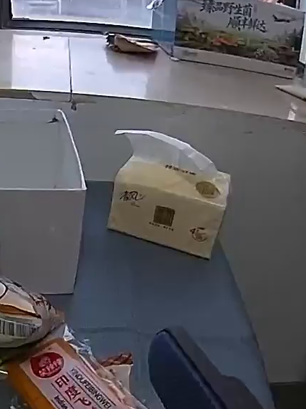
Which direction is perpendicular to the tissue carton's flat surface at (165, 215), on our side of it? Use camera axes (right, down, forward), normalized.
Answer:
x=-0.22, y=0.43, z=-0.87
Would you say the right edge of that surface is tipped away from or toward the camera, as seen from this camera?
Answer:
Toward the camera
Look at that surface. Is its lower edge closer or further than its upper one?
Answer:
Further
